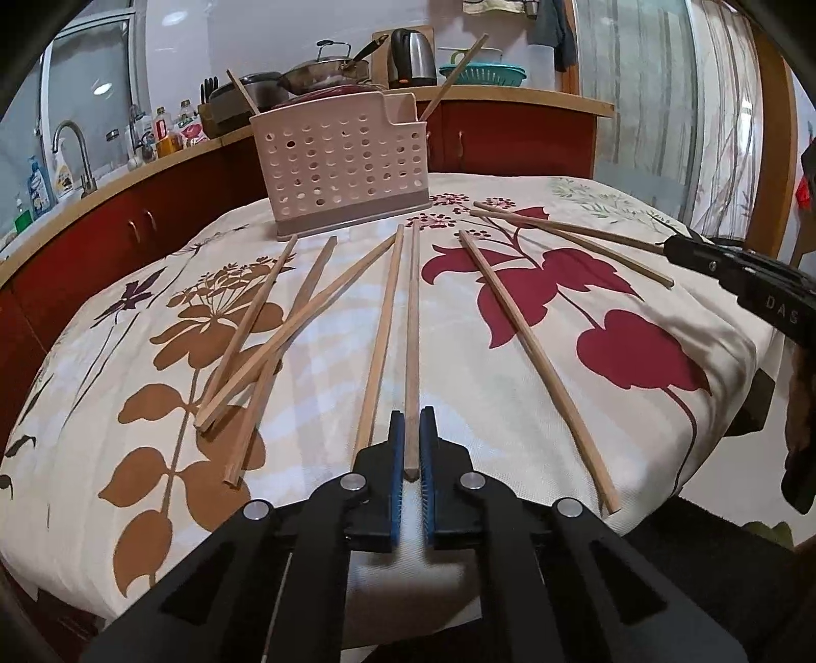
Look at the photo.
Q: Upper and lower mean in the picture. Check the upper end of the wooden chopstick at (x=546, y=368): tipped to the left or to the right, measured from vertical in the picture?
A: To the left
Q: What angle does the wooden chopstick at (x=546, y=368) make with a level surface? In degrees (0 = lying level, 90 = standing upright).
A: 1°
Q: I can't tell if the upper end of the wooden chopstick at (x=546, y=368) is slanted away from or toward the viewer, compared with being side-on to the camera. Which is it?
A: Away from the viewer
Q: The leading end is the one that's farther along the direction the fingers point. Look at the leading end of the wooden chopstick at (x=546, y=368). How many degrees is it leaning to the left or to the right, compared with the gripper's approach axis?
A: To the left by 9°
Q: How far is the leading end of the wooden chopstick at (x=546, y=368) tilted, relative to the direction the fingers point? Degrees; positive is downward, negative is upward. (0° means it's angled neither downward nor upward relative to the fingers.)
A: -27
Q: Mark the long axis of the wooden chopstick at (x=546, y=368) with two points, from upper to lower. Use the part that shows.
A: (x=459, y=232) and (x=614, y=512)
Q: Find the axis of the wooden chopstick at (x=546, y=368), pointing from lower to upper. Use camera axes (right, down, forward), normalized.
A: (-0.13, -0.64, 0.75)
